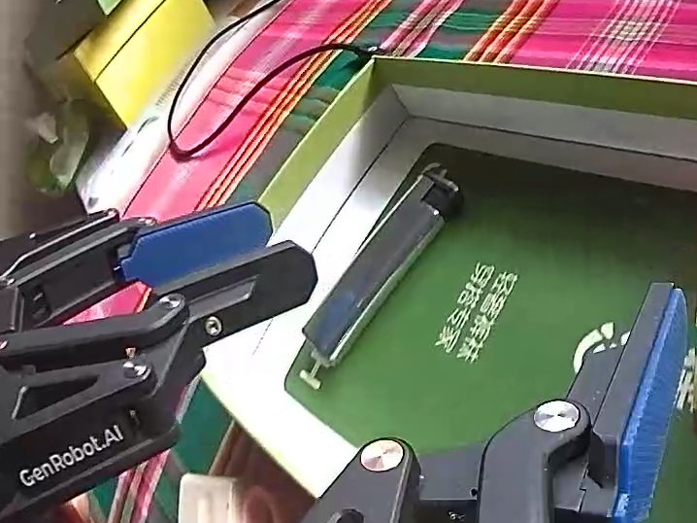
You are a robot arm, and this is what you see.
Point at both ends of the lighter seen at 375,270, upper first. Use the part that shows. 451,177 and 305,367
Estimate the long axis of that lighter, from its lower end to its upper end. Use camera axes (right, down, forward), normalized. [0.66, -0.75, 0.01]
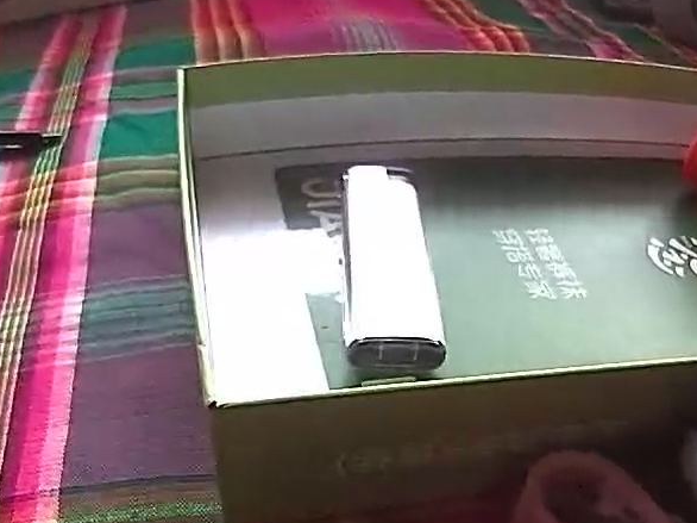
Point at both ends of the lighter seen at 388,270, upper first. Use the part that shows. 379,162 and 396,378
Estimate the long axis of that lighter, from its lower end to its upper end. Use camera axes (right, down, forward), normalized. [-0.01, -0.62, 0.79]
